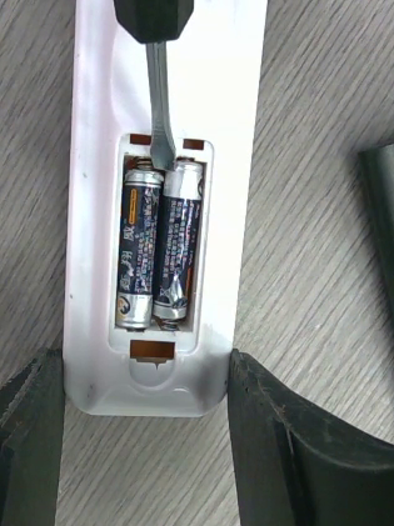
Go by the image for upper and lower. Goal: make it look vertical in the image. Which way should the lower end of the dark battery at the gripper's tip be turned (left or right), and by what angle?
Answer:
turn it 7 degrees right
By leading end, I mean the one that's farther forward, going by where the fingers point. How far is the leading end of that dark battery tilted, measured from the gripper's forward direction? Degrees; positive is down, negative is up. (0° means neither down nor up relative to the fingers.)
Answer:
-52
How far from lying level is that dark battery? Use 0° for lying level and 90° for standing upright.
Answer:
2 degrees
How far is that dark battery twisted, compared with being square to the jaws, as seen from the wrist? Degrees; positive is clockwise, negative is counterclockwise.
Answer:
8
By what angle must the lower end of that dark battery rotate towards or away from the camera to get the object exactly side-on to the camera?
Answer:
turn it 6 degrees towards the camera
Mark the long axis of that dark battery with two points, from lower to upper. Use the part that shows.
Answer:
(166, 328) and (187, 161)
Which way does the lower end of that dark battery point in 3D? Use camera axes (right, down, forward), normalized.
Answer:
[-0.13, 0.98, 0.13]
